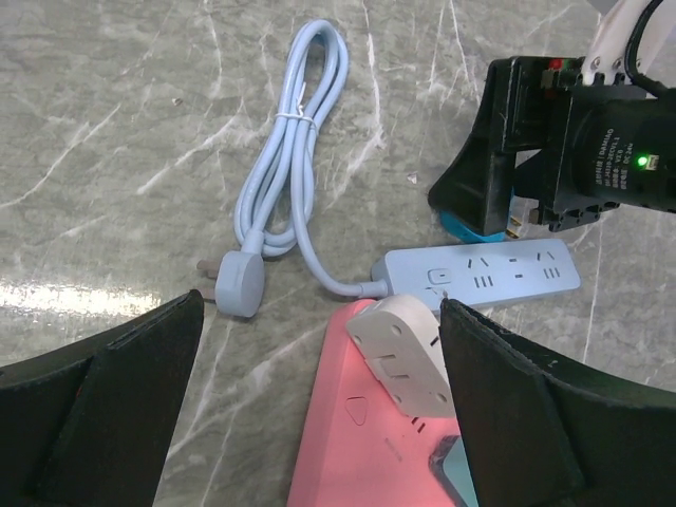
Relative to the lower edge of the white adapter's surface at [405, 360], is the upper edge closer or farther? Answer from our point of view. Closer.
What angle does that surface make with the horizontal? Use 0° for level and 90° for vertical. 81°.
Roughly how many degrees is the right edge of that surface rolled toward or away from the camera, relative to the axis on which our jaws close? 41° toward the camera.
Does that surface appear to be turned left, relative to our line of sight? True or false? True.
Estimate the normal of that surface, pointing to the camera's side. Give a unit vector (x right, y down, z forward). x=-0.67, y=0.46, z=-0.58
